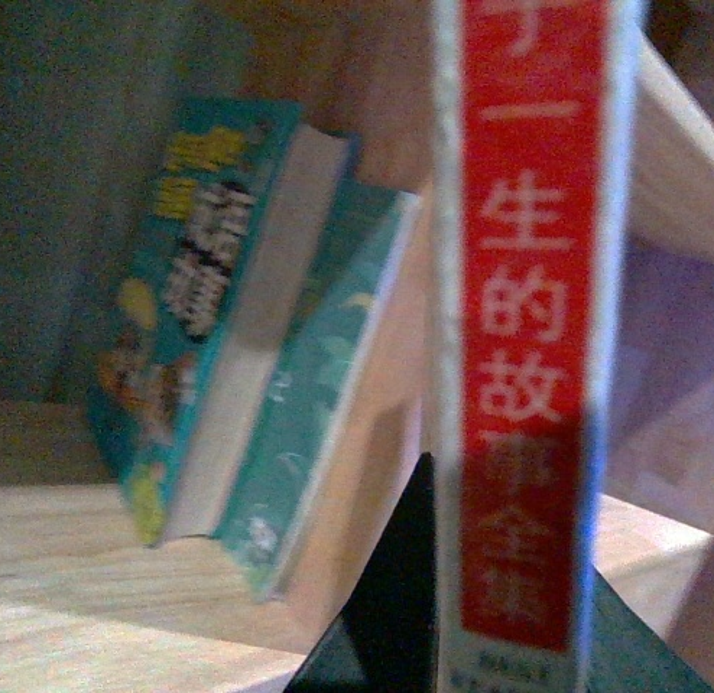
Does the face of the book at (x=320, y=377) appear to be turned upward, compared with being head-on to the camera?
Yes
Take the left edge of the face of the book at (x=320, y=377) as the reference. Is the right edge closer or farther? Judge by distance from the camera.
Closer
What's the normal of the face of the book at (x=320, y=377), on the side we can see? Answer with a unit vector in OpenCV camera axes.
x=-0.73, y=-0.13, z=-0.67
